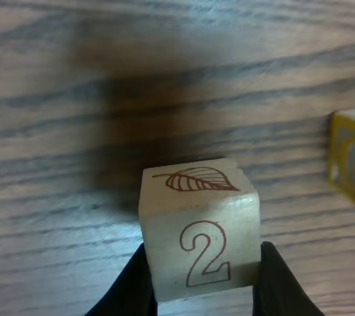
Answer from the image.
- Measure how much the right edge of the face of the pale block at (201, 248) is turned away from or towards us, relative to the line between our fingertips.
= away from us by 6 deg
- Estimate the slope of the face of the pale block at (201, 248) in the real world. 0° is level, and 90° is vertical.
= 4 deg
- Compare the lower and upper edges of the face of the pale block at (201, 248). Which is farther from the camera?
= the lower edge
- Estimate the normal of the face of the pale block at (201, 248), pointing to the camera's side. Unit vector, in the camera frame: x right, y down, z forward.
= x=0.02, y=0.27, z=-0.96
